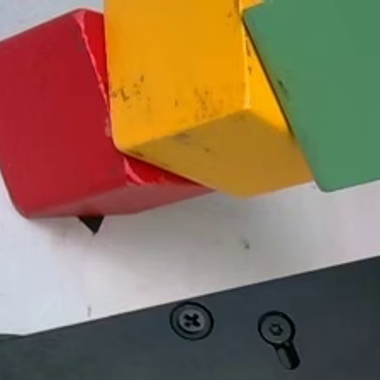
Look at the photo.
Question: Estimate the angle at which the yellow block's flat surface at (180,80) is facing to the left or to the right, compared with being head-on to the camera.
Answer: left by 46 deg

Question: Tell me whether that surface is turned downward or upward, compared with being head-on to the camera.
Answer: up

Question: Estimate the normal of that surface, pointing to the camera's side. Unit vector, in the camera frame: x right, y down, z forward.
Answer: (-0.70, -0.17, -0.69)

